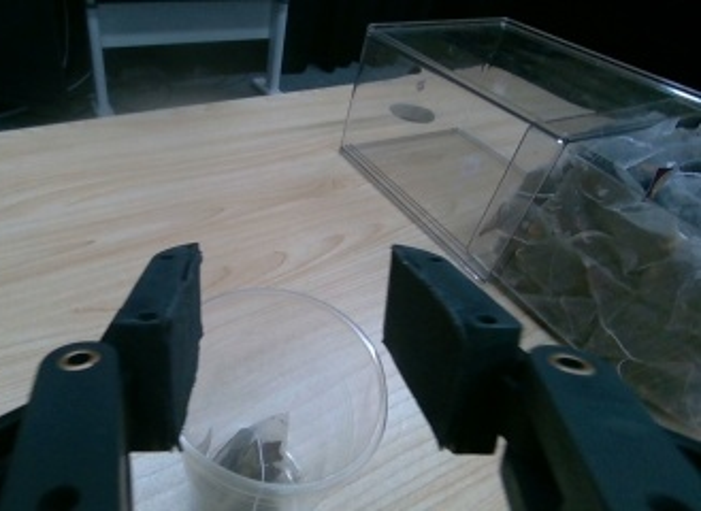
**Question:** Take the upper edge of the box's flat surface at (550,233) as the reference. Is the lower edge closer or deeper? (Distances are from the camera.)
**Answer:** deeper

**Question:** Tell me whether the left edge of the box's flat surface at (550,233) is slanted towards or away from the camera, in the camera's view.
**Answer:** away

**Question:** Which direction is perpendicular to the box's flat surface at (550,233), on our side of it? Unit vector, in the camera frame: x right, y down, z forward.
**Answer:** [-0.78, 0.26, -0.57]

